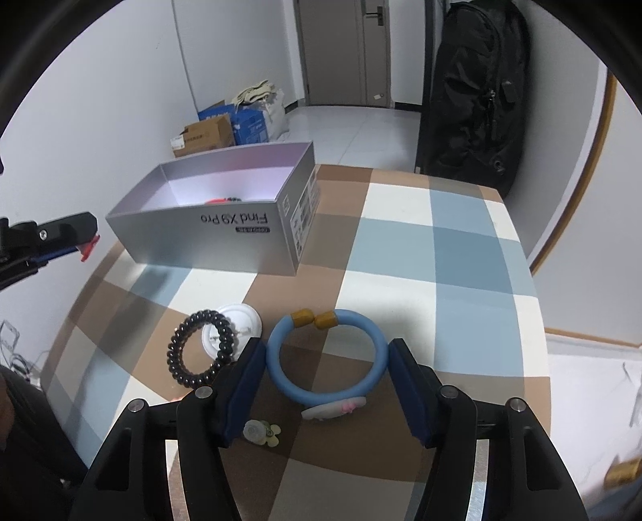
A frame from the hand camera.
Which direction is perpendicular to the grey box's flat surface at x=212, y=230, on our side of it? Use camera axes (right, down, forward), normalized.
[-0.17, 0.73, -0.66]

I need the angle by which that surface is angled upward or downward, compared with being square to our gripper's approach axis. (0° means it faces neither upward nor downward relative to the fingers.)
37° downward

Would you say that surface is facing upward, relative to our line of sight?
nope

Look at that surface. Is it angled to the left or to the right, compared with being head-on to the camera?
to the left

